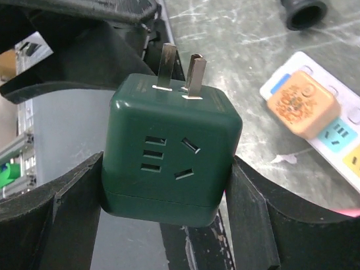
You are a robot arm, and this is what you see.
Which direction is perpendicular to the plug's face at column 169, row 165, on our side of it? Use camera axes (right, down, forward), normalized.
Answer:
x=0.03, y=0.42, z=-0.91
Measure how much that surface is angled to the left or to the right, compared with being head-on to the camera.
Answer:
0 deg.
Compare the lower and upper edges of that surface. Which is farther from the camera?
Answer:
Lower.
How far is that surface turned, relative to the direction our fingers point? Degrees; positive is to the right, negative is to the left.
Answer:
2
